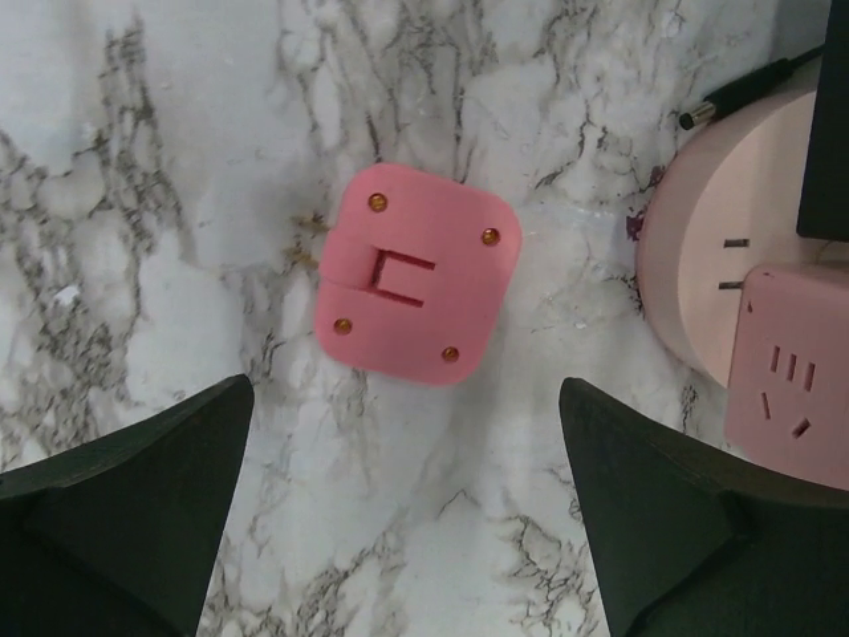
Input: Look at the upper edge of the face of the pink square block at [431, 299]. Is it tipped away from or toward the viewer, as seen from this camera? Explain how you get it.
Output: Normal (right, down, forward): x=0.09, y=0.29, z=-0.95
Result: Toward.
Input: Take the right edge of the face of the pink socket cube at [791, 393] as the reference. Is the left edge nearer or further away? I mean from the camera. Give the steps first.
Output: Normal (right, down, forward): x=-1.00, y=0.04, z=-0.01
Result: Further away.
